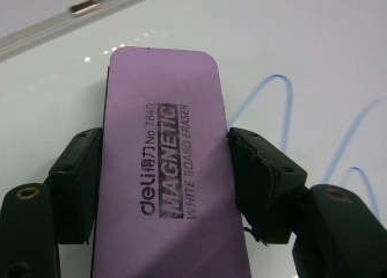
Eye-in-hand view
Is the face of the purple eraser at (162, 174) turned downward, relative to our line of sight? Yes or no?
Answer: No
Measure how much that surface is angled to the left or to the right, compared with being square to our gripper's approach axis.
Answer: Right by 6 degrees
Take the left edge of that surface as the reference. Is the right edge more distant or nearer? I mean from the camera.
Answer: More distant
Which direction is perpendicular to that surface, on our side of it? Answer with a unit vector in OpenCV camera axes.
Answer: x=0.25, y=-0.42, z=-0.87
